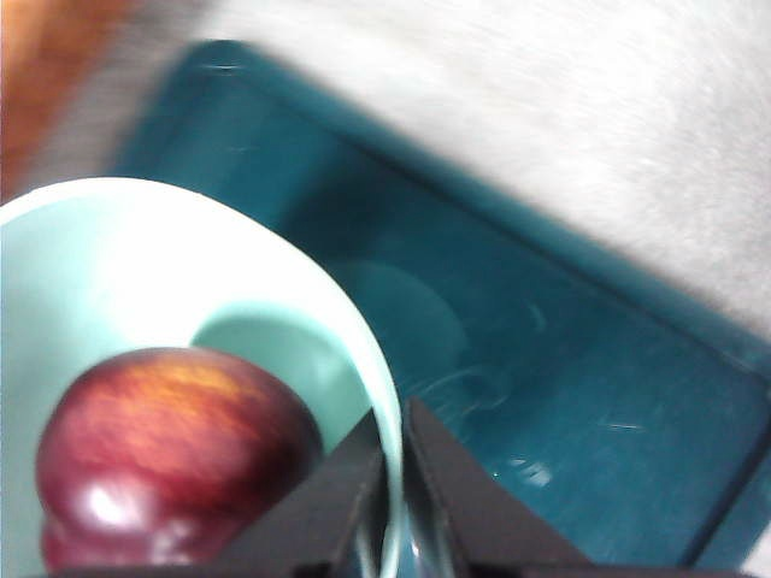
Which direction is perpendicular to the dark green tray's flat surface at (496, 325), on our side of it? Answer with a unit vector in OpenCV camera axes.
x=-0.19, y=-0.06, z=-0.98
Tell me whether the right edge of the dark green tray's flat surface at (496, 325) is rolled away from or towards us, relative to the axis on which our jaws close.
Towards.
